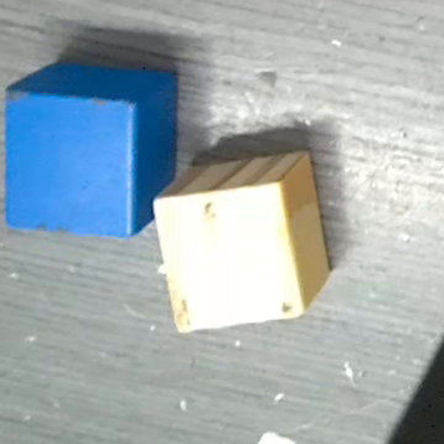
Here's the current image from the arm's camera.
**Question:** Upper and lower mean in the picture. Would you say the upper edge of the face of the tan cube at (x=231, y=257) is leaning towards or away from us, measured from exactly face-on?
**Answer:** towards us

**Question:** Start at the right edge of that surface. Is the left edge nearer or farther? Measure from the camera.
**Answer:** farther

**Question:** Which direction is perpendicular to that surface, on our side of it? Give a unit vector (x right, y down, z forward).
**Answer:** x=-0.43, y=0.49, z=-0.75

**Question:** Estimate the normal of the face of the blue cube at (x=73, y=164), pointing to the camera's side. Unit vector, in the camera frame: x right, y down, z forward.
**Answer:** x=-0.44, y=0.46, z=-0.77

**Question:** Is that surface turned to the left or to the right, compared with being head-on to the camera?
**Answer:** to the left

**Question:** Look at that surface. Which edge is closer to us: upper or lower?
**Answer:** the upper edge

